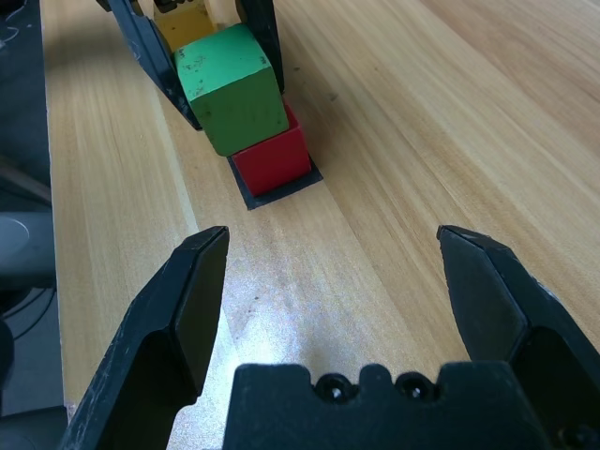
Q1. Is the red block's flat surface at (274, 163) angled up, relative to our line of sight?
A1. nope

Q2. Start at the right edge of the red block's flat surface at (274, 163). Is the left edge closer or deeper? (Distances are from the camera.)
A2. closer

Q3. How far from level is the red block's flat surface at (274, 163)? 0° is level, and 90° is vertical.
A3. 88 deg

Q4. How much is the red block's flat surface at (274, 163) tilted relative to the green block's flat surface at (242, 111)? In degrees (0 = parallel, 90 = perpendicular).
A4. 5 deg

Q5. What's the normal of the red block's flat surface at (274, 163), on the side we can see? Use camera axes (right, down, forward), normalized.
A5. x=0.38, y=0.75, z=-0.54

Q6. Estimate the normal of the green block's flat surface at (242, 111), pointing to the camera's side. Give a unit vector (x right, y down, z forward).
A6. x=0.32, y=0.73, z=-0.60

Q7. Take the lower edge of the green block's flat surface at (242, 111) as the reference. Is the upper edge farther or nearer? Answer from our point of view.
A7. nearer

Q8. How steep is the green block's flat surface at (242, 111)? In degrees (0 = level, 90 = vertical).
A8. 84 deg

